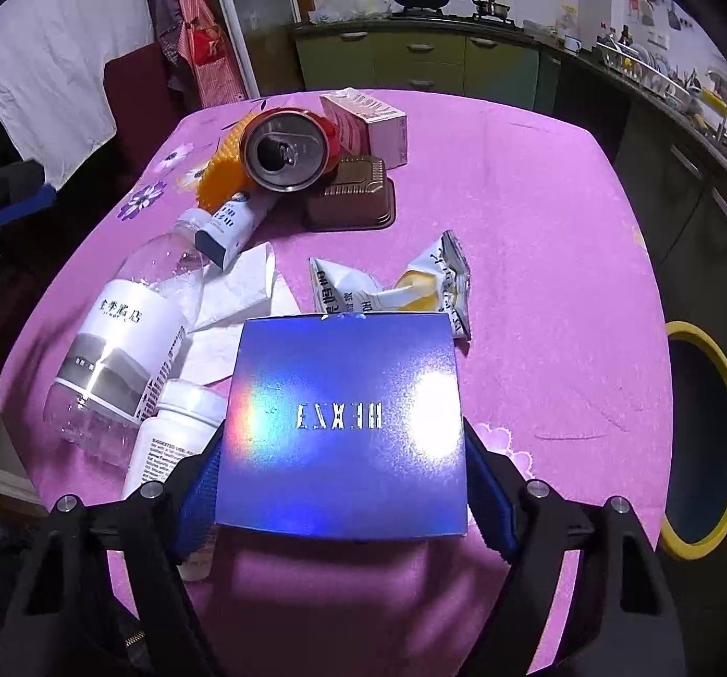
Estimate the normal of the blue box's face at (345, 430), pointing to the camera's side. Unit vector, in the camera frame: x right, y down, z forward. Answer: [-0.04, -0.51, -0.86]
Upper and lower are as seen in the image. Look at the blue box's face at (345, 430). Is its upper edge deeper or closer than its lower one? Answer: Deeper
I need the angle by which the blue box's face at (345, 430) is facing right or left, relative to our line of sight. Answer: Left by 5°
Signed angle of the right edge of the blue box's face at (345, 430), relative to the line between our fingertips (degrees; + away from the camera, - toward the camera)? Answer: -7
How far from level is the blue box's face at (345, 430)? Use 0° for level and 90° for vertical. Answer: 2°
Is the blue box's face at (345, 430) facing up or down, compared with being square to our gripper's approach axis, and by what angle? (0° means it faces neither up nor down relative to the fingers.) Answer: Up by 45°
